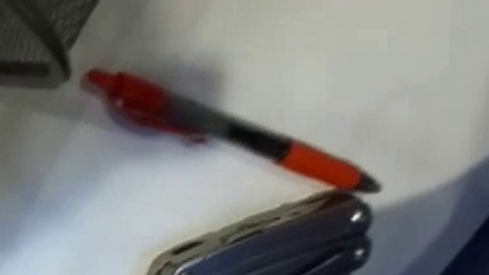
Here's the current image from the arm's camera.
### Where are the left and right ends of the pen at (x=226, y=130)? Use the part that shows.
(x=84, y=79) and (x=380, y=186)

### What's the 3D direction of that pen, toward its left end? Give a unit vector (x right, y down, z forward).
x=-0.71, y=-0.29, z=-0.65

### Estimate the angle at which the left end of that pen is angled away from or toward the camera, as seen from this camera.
40° toward

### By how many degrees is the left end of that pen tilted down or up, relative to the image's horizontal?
20° up

